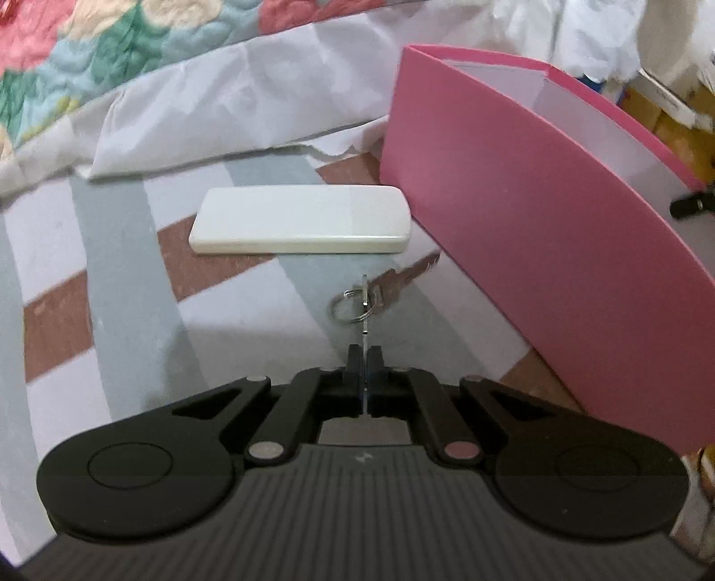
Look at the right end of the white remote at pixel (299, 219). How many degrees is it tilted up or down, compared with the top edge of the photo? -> 1 degree up
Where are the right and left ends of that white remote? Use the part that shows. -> (411, 220) and (188, 222)
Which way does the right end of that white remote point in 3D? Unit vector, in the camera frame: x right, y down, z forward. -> (1.00, -0.01, 0.10)
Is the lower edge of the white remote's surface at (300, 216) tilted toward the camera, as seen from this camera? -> Yep
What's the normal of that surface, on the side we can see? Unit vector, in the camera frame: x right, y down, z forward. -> (0.08, -0.49, -0.87)
